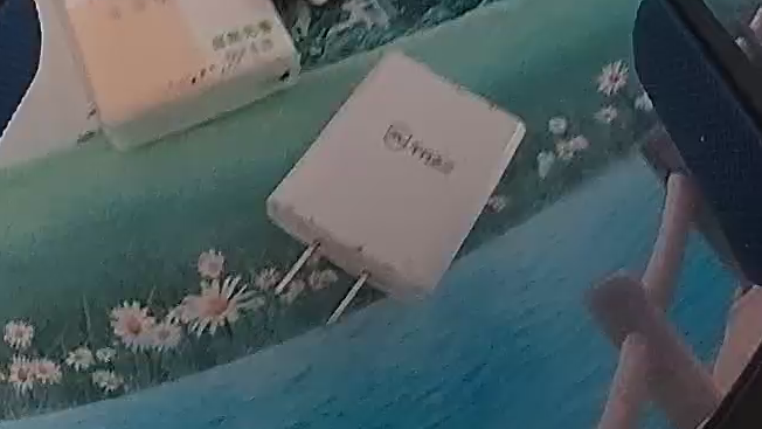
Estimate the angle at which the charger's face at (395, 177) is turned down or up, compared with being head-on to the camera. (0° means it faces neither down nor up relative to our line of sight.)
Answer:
up by 16 degrees
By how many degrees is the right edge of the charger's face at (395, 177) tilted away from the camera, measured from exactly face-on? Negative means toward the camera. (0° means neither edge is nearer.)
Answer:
9
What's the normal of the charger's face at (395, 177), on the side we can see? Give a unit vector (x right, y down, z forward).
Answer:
(0.13, -0.21, -0.97)
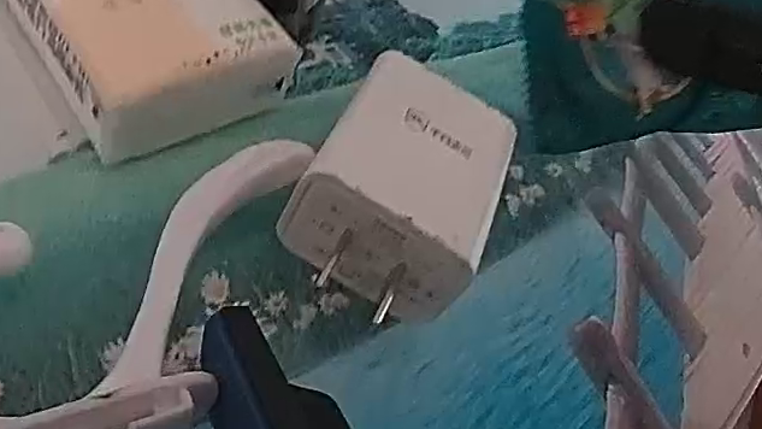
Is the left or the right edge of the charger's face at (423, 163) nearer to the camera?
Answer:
left
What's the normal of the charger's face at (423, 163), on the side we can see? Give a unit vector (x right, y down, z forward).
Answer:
(0.39, -0.55, -0.74)
